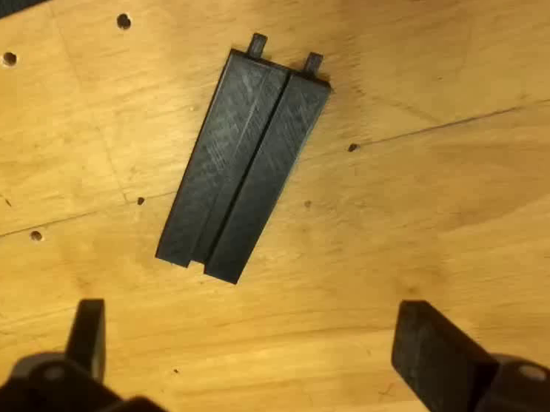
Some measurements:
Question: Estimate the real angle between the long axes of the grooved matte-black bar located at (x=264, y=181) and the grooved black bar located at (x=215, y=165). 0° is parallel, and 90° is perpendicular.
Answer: 2 deg.

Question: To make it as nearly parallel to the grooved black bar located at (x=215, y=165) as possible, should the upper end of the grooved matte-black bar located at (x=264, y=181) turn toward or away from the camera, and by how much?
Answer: Turn it away from the camera by 1 deg.

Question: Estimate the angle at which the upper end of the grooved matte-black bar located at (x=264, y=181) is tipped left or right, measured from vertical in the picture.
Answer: Right by 24 deg.

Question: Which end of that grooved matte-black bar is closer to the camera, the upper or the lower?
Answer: The upper end.

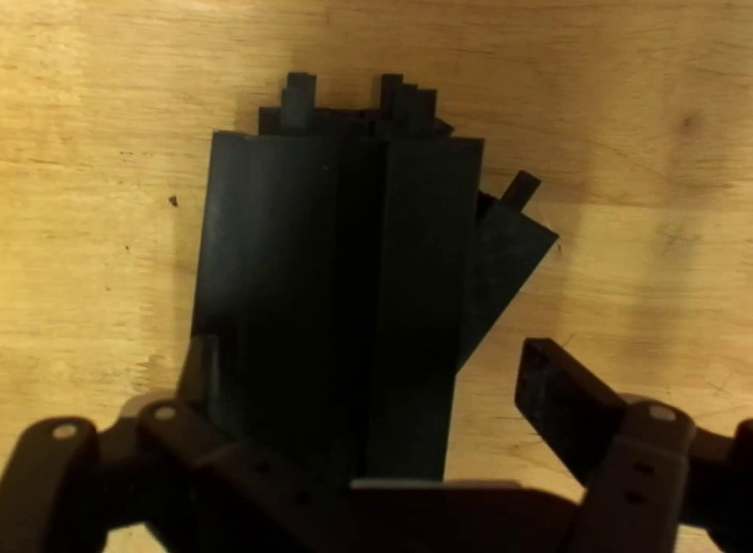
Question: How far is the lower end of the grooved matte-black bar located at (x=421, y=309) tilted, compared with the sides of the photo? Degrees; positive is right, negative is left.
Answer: -5

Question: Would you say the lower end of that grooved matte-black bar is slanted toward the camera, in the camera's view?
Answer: No.

